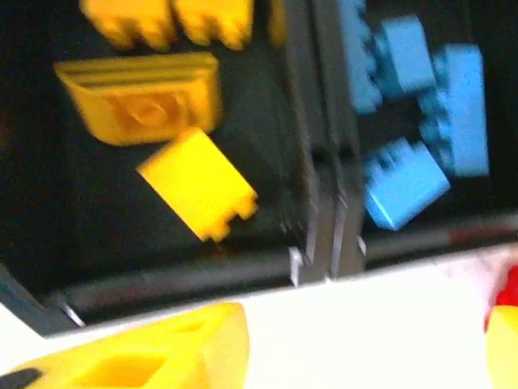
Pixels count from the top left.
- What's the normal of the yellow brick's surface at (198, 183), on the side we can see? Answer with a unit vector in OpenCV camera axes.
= [0.02, 0.01, -1.00]
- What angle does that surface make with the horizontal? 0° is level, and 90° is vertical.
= 1°
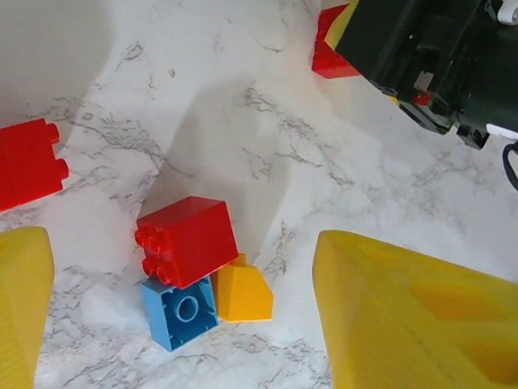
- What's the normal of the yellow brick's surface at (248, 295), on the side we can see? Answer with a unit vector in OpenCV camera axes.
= [0.66, 0.08, -0.75]
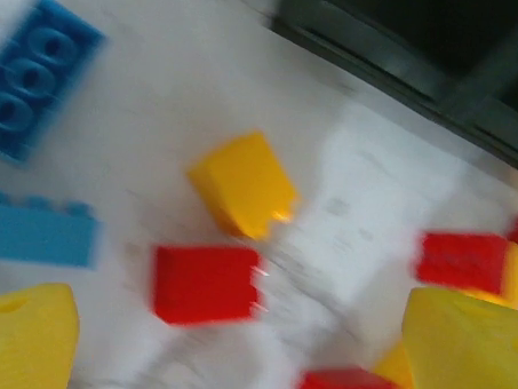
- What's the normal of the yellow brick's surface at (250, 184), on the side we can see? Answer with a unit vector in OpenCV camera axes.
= [0.41, -0.03, -0.91]
